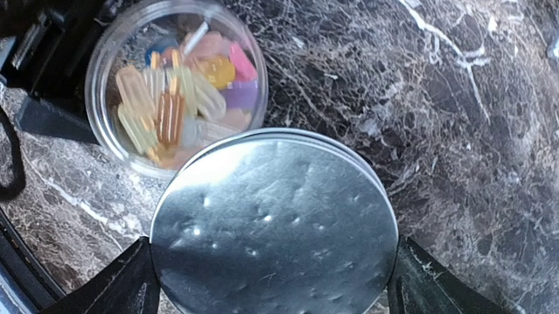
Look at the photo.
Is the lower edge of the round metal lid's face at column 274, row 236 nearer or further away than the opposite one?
Further away
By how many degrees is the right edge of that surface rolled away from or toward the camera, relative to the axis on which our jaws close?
2° toward the camera
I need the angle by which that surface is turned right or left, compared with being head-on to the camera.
2° left
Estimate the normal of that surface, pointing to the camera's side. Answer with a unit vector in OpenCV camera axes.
x=-0.01, y=0.17, z=-0.98
